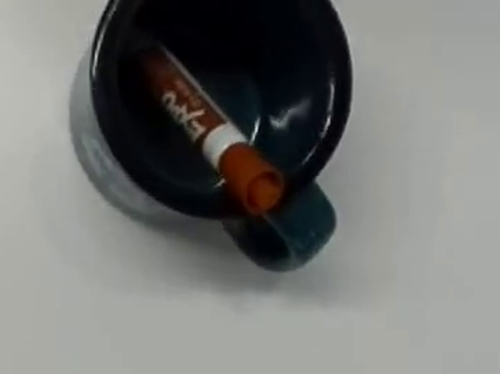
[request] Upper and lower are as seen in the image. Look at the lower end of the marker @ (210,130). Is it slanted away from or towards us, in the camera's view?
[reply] towards
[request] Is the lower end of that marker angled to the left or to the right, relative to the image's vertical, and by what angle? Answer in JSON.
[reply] {"direction": "right", "degrees": 40}
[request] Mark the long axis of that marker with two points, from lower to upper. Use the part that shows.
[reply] (274,207) and (143,49)
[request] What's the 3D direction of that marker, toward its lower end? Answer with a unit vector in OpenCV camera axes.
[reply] x=0.48, y=0.56, z=-0.68
